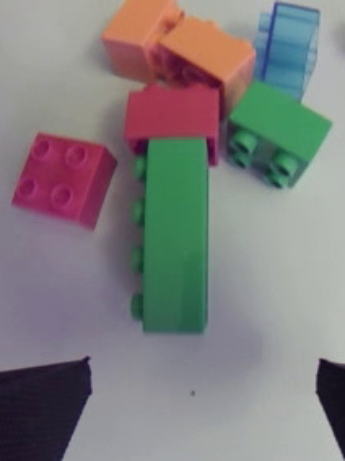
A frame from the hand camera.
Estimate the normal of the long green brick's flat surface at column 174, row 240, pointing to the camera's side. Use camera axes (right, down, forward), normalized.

[-0.11, -0.17, -0.98]

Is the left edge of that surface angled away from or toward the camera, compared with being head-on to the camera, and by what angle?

6° away.

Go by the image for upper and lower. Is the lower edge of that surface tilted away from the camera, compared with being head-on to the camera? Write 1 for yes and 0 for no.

0

